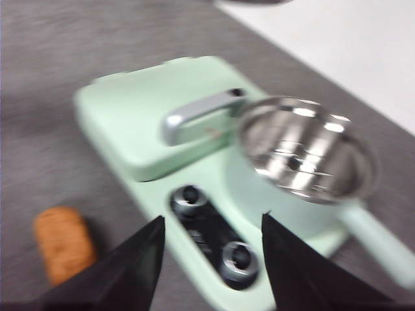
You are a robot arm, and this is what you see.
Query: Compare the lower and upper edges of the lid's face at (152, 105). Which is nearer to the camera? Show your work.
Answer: Normal (right, down, forward): x=0.16, y=-0.65, z=-0.74
Result: lower
